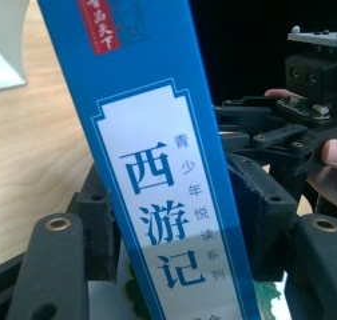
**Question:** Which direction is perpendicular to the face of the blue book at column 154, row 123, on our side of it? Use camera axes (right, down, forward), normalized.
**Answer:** (0.04, 0.28, -0.96)

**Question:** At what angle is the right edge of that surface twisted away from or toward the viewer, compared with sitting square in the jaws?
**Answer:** 3° toward

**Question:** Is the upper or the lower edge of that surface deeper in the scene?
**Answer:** Lower

